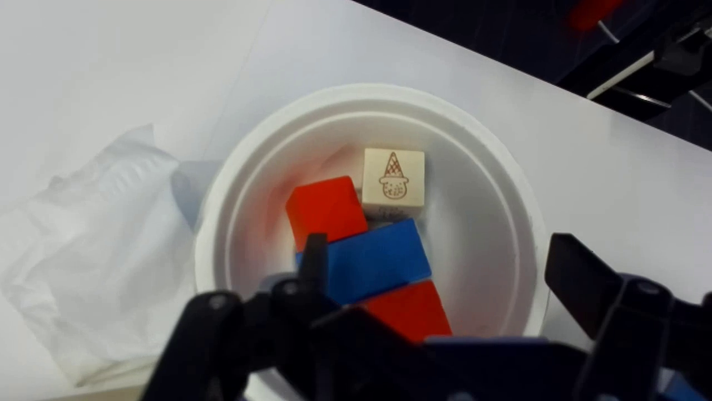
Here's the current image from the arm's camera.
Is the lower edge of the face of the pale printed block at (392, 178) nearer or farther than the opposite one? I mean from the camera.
Nearer.

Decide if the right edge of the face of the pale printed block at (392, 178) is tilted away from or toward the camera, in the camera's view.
Away.

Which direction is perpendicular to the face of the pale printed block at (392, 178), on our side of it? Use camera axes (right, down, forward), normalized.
x=0.12, y=-0.27, z=-0.96

